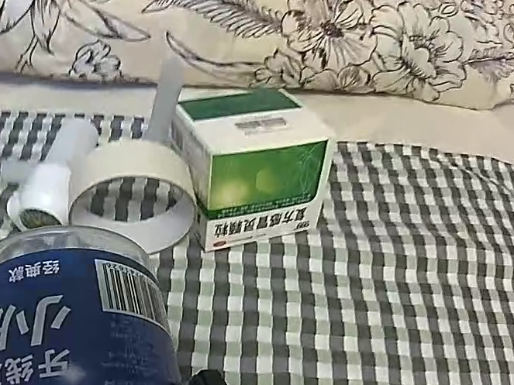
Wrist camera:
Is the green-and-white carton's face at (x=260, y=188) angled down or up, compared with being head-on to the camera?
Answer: down
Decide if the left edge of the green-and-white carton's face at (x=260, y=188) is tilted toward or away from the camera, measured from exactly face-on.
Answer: toward the camera
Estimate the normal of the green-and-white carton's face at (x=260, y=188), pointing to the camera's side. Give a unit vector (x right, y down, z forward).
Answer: [0.43, 0.57, -0.70]
